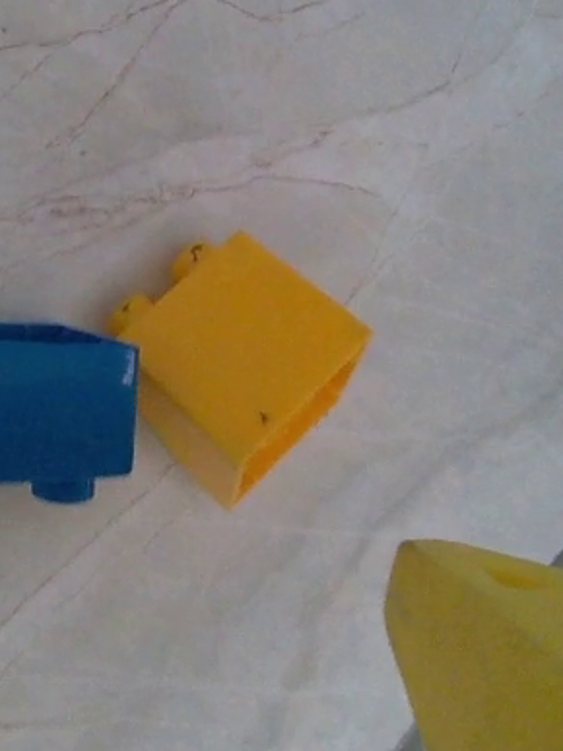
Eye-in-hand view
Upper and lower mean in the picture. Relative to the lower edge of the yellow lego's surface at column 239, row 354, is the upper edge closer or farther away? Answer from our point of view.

Farther away

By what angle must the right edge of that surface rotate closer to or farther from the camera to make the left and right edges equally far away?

Turn it 4 deg closer to the camera

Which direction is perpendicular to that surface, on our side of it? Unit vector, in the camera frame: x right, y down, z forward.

(0.11, -0.33, -0.94)

